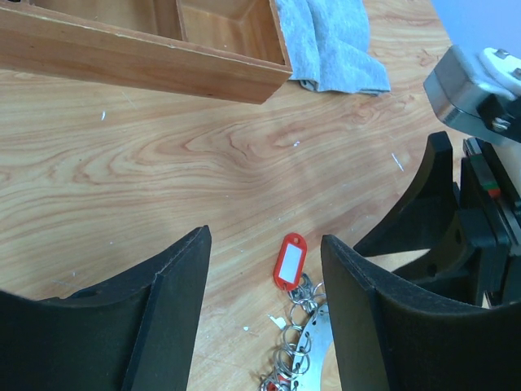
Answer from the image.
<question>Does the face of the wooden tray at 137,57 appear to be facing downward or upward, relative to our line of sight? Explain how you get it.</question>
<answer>Normal (right, down, forward): (0.20, 0.95, -0.22)
Result: down</answer>
